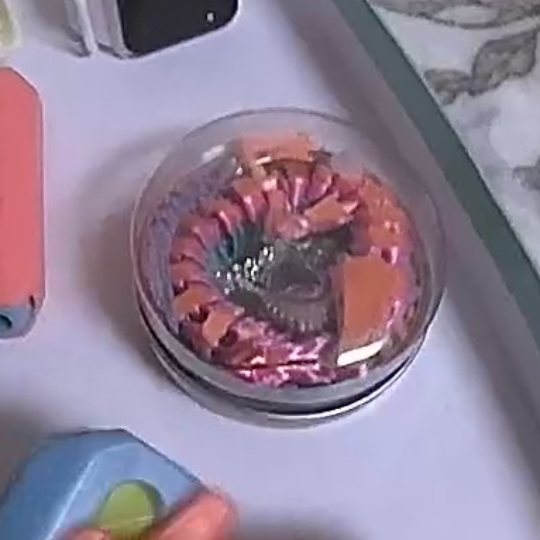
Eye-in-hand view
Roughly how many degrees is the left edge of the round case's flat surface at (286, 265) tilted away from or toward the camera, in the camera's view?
3° away
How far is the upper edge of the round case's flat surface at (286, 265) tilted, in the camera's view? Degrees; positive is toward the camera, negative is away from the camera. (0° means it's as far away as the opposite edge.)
-26
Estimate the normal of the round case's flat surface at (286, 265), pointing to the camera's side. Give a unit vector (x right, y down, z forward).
(-0.06, -0.43, -0.90)
